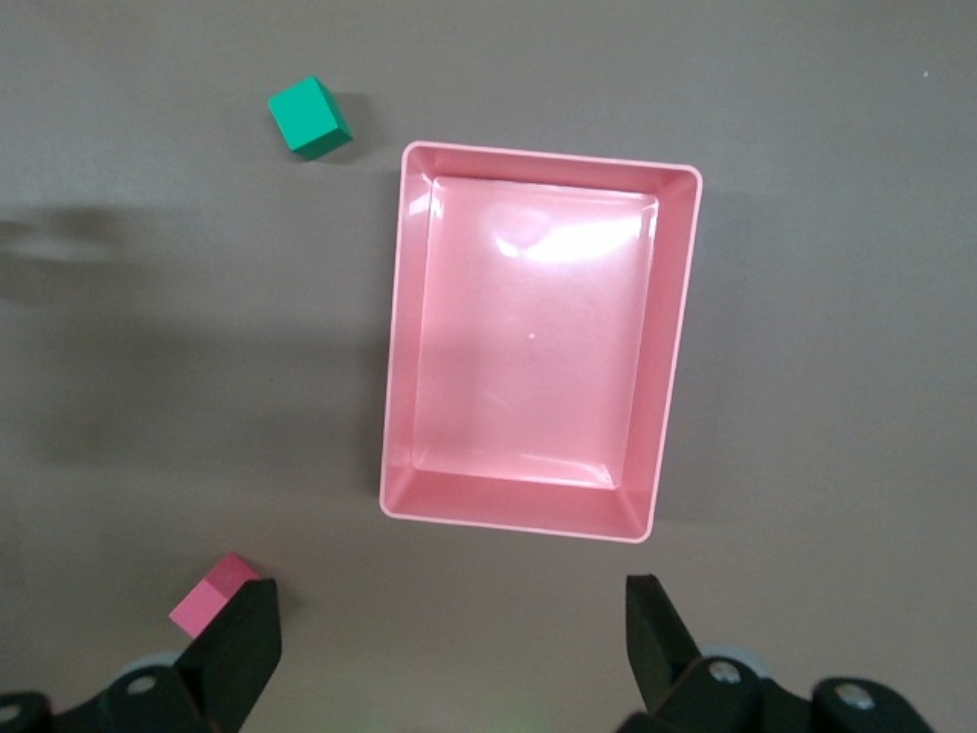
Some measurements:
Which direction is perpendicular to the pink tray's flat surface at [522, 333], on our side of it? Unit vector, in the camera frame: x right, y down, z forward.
(-0.06, 0.17, -0.98)

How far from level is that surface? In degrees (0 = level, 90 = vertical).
1 deg

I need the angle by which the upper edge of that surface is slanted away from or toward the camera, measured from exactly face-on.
toward the camera by 7 deg

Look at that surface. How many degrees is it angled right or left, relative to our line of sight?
0 deg

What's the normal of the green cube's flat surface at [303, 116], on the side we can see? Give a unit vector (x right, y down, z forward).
(-0.06, 0.16, -0.98)

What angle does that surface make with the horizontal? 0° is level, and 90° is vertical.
1 deg

